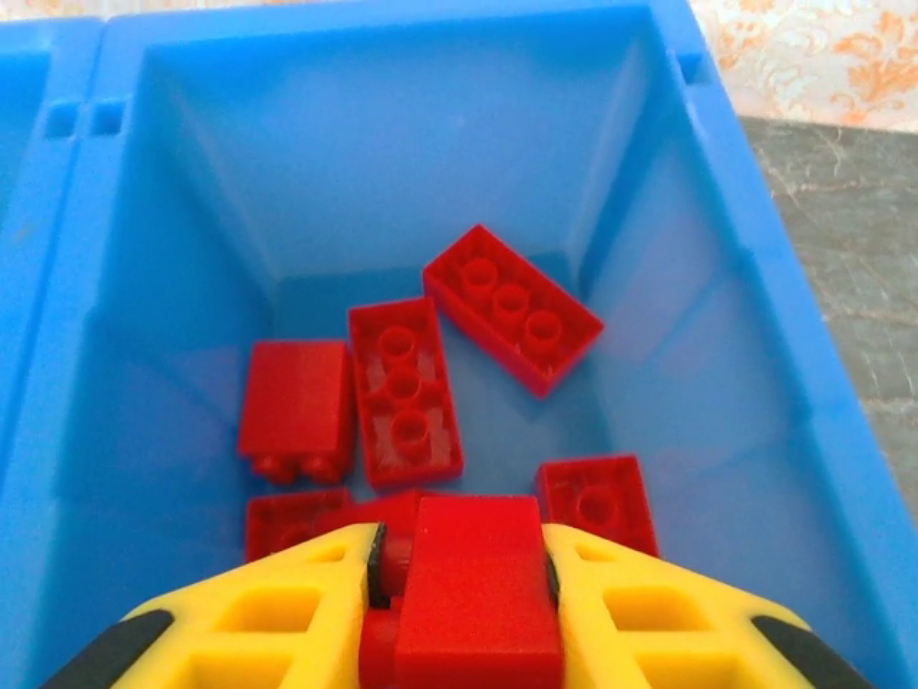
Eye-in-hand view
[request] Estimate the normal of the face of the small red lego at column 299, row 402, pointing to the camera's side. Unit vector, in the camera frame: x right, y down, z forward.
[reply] (-0.04, -0.43, -0.90)
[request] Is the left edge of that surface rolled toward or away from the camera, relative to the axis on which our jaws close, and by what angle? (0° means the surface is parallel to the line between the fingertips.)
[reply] 1° away.
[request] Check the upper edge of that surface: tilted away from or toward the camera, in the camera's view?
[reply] Away.
